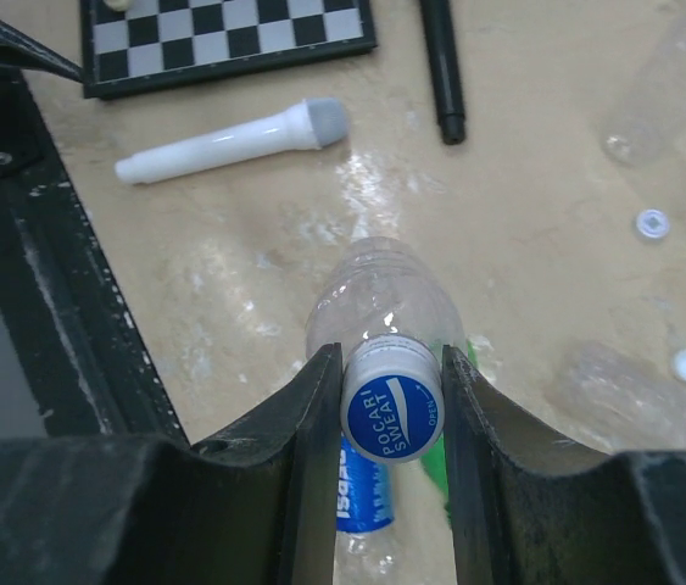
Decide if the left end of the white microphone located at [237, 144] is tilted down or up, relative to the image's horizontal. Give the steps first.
Ends: left [117, 176]; right [346, 116]
Result: Down.
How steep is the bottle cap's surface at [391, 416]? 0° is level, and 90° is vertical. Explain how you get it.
Normal (right, down, forward): (-0.05, 0.18, -0.98)
Up: (-0.14, -0.21, -0.97)
Result: 23°.
